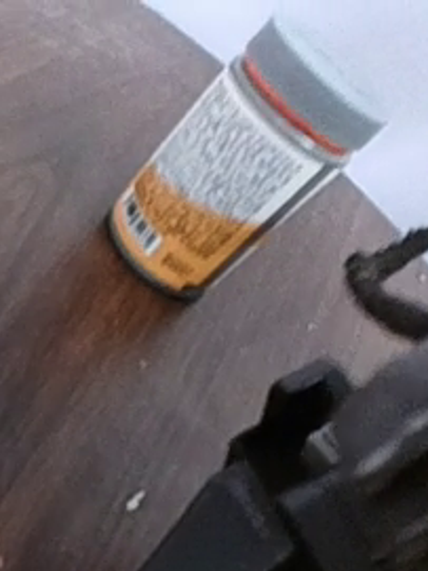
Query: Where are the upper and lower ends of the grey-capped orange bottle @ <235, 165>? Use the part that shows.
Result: <335, 61> and <137, 269>
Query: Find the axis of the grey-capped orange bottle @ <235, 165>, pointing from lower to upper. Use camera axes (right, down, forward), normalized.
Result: x=0.63, y=-0.58, z=-0.52
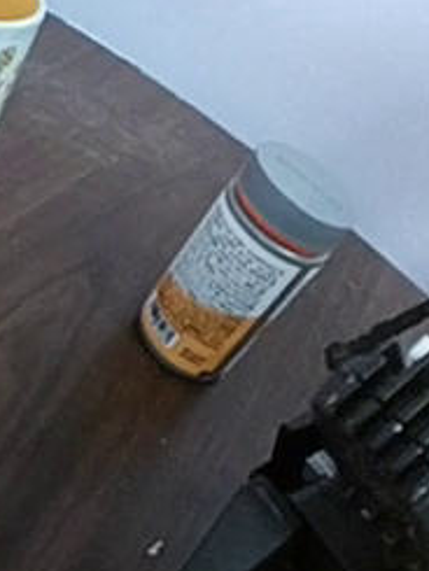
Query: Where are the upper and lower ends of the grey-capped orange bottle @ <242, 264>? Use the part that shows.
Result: <317, 164> and <165, 362>
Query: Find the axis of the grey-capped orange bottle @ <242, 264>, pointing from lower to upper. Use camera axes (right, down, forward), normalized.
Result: x=0.53, y=-0.68, z=-0.51
